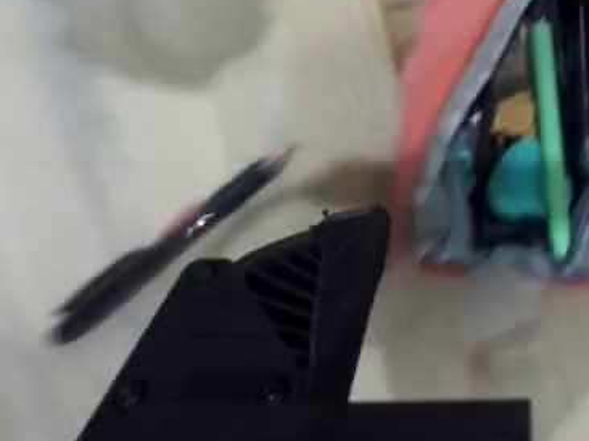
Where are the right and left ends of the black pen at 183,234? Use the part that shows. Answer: 293,148 and 49,338
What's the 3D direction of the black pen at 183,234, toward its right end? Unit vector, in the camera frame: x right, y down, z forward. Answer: x=0.75, y=-0.63, z=-0.21
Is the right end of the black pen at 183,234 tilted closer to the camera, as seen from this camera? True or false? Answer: True
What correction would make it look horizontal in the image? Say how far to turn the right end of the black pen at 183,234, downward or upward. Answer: Turn it 38° down
